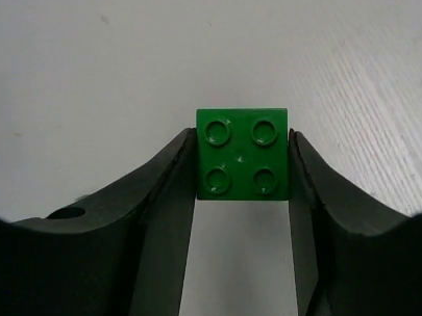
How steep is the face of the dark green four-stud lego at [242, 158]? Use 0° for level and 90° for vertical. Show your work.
Normal (right, down, forward): [-0.14, 0.23, -0.96]
Up: [-0.29, -0.05, -0.96]
Result: 18°

